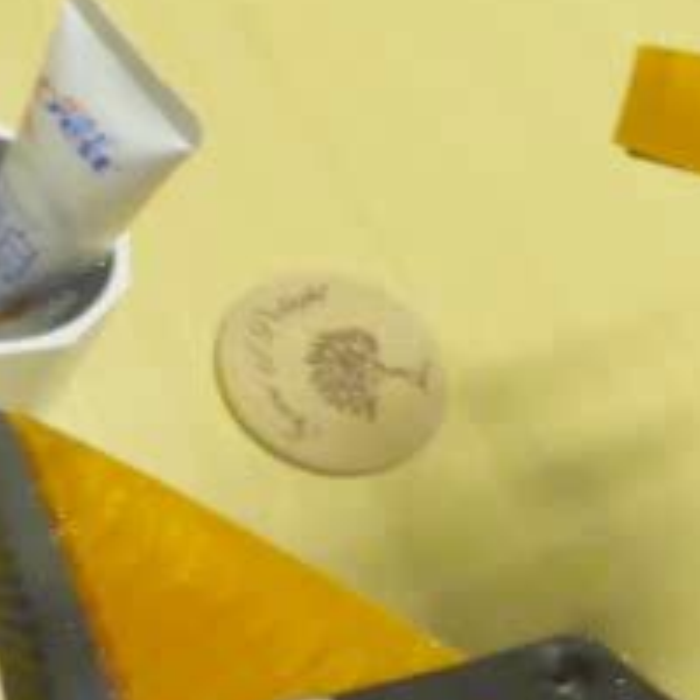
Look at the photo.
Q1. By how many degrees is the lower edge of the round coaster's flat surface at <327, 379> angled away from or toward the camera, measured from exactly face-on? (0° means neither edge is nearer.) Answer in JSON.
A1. {"direction": "toward", "degrees": 32}

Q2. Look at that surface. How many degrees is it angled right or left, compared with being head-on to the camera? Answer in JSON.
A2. {"direction": "right", "degrees": 29}

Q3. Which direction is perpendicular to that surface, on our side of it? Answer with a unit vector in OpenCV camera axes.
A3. [0.44, -0.50, -0.75]

